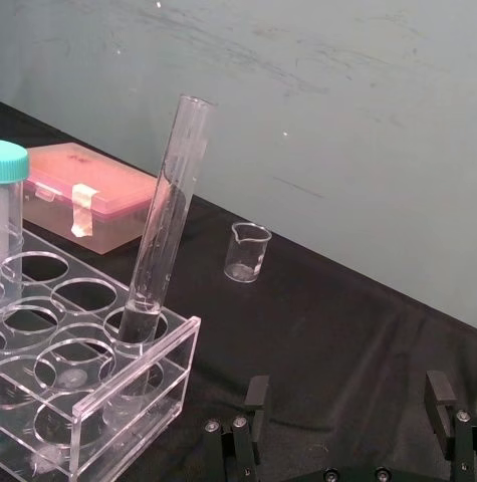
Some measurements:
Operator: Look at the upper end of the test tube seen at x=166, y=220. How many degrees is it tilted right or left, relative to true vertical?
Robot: 6° right
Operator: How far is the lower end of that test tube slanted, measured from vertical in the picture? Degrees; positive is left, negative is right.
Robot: 15
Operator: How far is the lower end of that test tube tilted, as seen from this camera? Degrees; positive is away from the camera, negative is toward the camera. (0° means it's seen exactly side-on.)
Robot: 14
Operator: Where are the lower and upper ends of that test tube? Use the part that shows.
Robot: x=132, y=343 and x=200, y=99
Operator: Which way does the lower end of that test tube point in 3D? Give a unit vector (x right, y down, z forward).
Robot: [-0.29, 0.93, 0.23]
